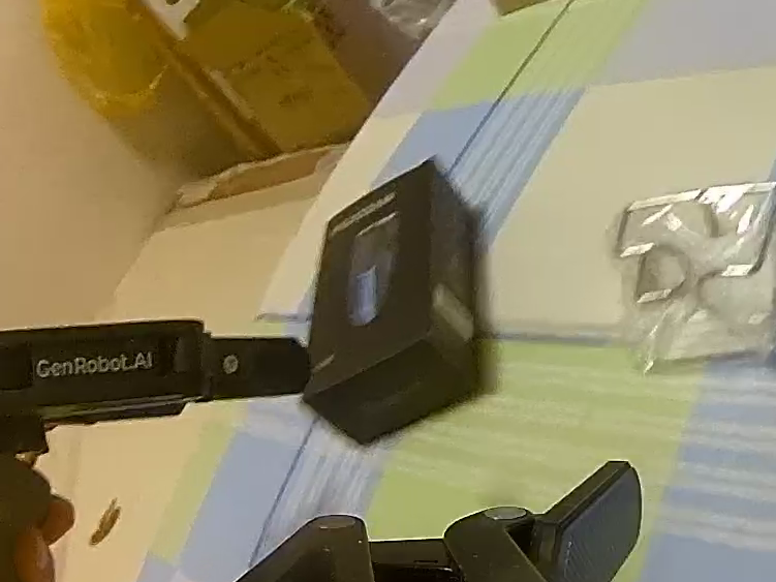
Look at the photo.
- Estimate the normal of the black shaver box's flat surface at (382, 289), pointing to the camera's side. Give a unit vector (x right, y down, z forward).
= x=-0.61, y=-0.57, z=-0.55
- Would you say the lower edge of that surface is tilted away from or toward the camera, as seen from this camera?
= Toward.
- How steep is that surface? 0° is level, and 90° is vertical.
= 1 degree.
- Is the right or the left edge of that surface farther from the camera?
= Left.
